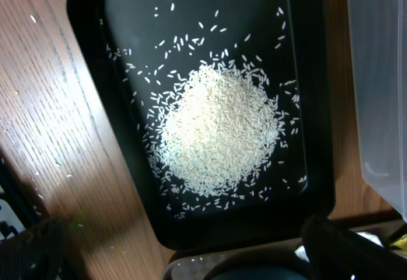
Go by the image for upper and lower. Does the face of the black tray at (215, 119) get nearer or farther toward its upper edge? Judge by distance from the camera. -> nearer
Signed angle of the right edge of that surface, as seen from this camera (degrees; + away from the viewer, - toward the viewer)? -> 6
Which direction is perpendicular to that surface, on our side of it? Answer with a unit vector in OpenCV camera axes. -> (0.06, 0.38, -0.92)
